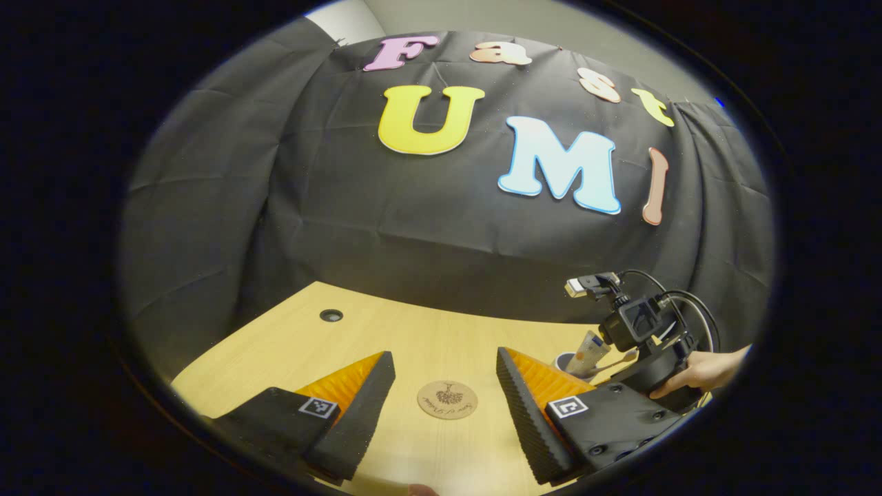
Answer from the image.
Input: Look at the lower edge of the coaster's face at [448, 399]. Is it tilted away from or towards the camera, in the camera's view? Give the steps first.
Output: Normal (right, down, forward): x=0.17, y=-0.97, z=-0.20
Result: Towards.
